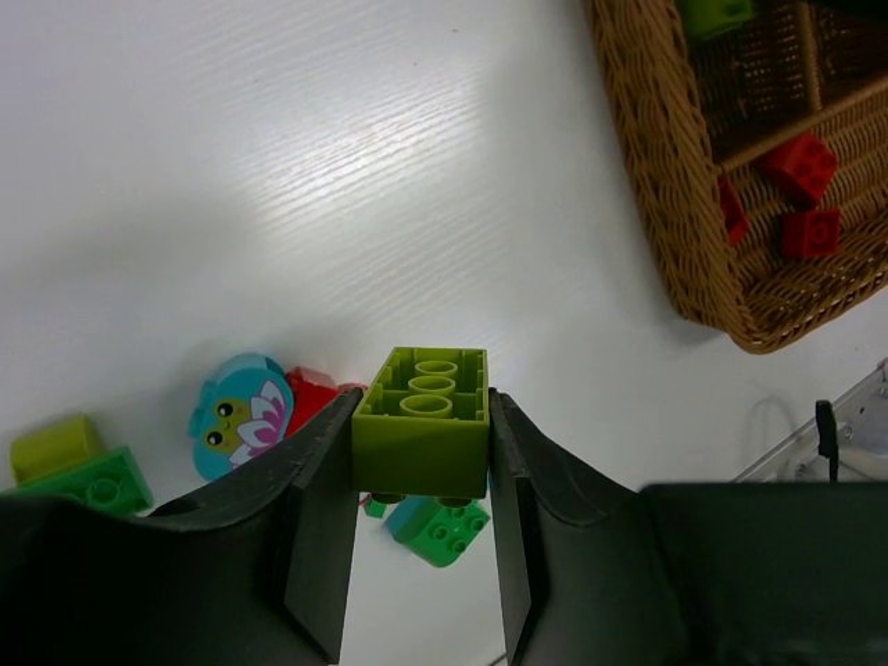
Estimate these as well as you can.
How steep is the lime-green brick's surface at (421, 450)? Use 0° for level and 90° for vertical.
25 deg
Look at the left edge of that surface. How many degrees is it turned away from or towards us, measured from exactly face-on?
Away by 7 deg
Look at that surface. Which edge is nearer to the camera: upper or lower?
Upper
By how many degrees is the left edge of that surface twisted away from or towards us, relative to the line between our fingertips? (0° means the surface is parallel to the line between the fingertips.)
Away by 4 deg
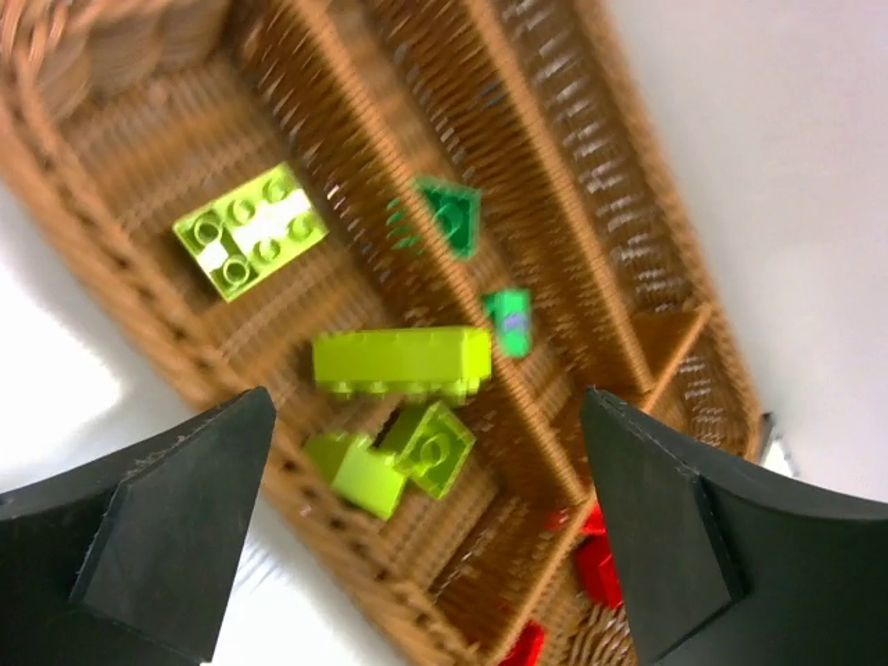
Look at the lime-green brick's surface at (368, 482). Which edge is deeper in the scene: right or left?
Right
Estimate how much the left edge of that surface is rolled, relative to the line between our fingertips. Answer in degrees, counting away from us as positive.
-44
